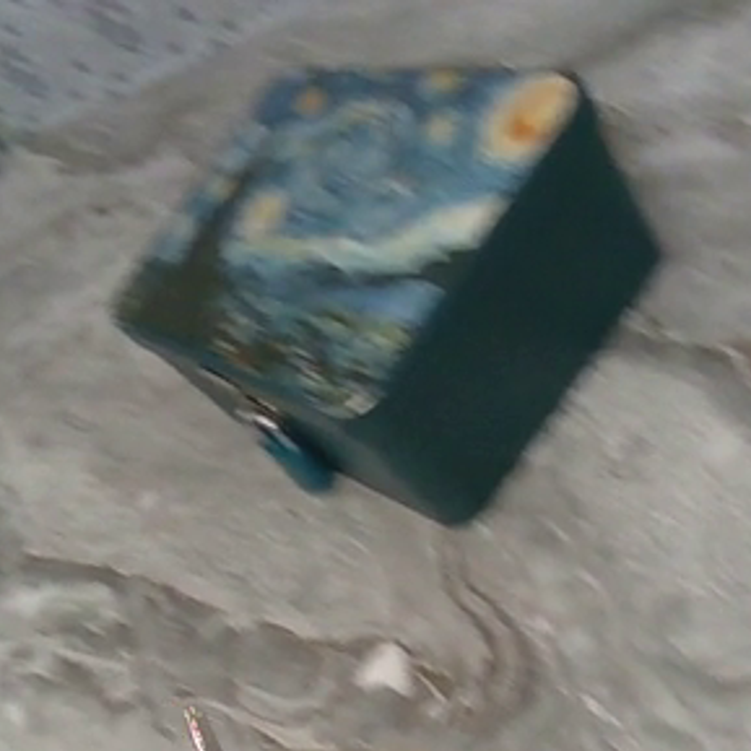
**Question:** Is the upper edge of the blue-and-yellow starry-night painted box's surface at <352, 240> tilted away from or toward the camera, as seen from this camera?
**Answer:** Away.

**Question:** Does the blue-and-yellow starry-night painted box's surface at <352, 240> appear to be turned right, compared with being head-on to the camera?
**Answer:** No.

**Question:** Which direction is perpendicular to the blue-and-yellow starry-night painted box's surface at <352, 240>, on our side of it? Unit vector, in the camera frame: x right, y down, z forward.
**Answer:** x=-0.55, y=-0.57, z=-0.62

